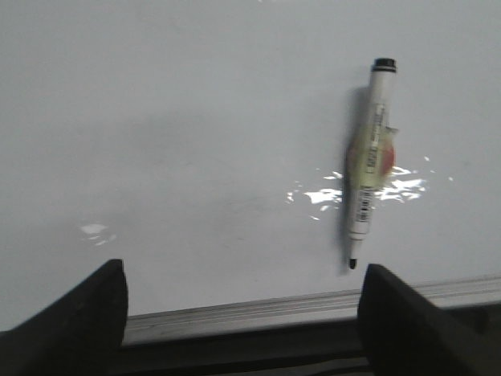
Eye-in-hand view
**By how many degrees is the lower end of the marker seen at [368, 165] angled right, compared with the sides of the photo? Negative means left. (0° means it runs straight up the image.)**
-9

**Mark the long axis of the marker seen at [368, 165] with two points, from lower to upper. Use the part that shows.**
[352, 268] and [386, 58]

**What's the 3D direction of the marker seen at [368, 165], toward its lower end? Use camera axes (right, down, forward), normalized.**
(-0.11, 0.98, 0.17)

